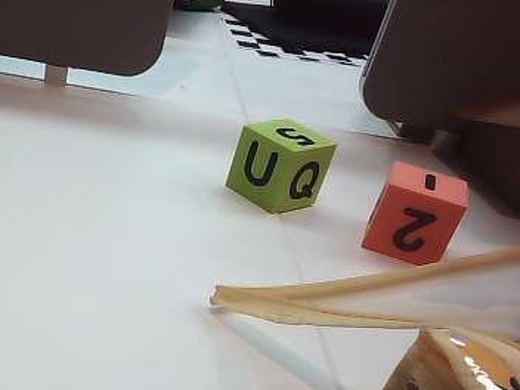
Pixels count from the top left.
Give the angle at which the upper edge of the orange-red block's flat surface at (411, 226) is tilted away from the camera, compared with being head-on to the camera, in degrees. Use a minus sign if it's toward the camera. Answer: -24
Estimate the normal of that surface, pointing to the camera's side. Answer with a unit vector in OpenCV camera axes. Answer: x=-0.23, y=0.37, z=-0.90
